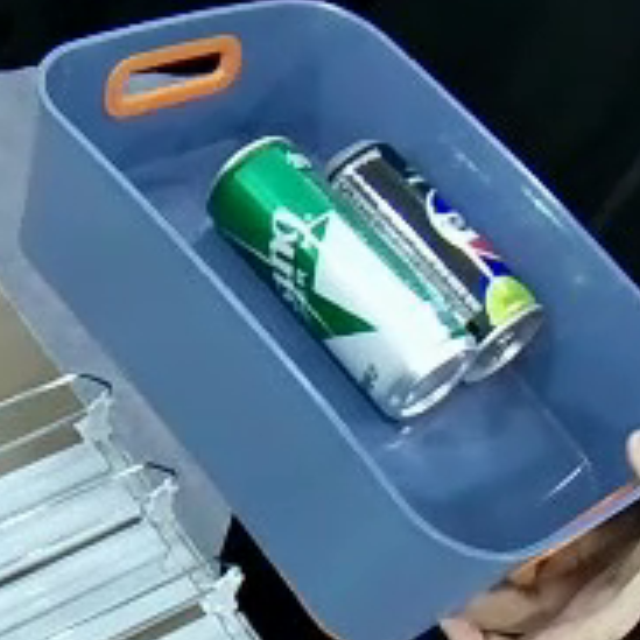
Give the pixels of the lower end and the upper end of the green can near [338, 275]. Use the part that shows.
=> [446, 394] and [226, 161]
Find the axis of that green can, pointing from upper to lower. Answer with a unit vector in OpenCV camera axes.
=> x=0.65, y=0.71, z=-0.27
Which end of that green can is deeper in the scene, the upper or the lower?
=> upper
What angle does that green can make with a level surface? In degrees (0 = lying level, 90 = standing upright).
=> 4 degrees
